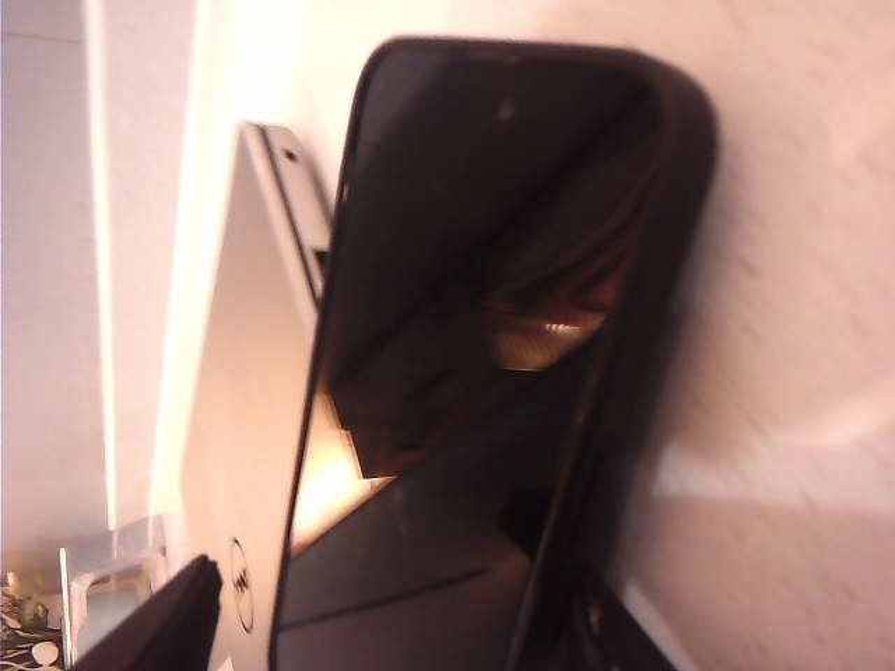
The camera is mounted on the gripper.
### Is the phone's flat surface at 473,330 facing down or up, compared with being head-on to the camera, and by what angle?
Down by 5°

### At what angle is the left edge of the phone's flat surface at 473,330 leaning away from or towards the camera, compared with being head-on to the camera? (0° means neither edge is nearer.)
Away by 51°

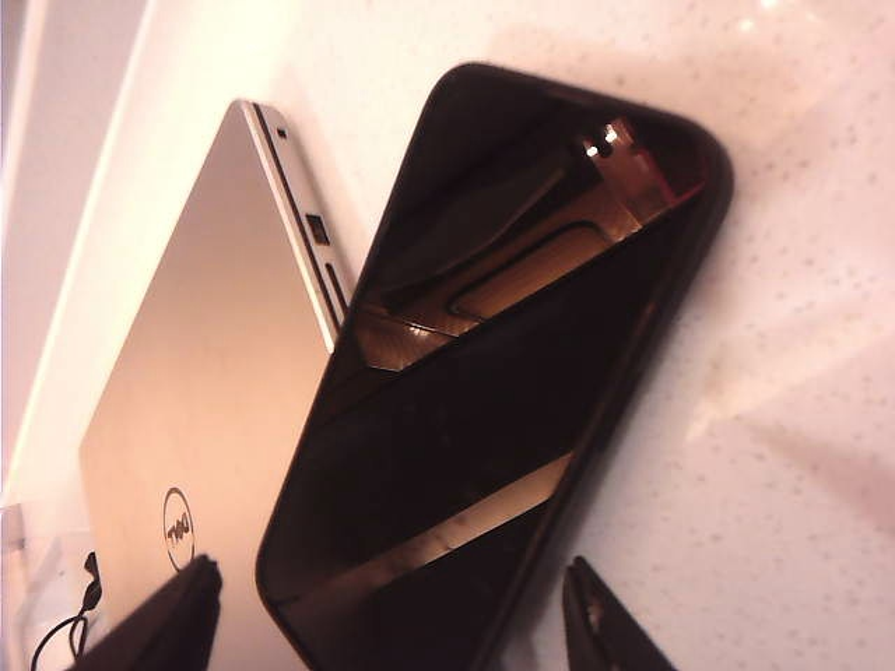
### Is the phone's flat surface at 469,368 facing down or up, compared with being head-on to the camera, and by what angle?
Up by 1°

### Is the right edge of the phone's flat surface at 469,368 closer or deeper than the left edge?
Closer

